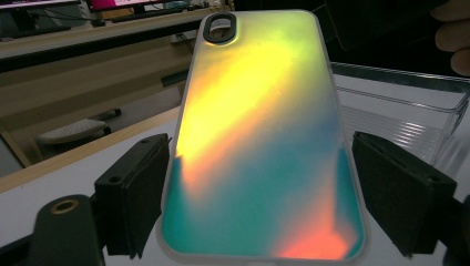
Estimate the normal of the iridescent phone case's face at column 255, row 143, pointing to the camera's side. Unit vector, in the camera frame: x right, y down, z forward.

x=-0.06, y=-0.52, z=-0.85

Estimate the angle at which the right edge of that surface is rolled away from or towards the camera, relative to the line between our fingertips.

Towards by 3°.

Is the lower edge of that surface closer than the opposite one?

Yes.

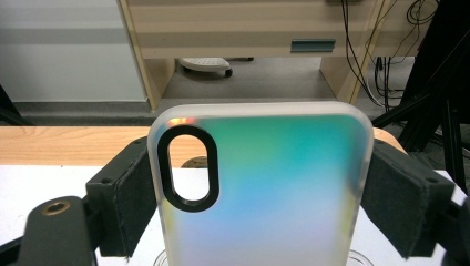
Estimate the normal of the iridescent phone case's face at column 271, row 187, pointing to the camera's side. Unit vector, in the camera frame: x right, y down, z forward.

x=0.00, y=0.38, z=-0.93

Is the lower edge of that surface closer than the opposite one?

No.

